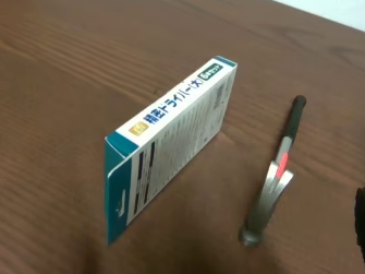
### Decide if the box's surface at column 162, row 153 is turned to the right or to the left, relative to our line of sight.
To the right.

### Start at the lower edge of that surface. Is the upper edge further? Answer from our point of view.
Nope.

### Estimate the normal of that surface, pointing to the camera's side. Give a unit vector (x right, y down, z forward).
(0.81, 0.49, -0.33)

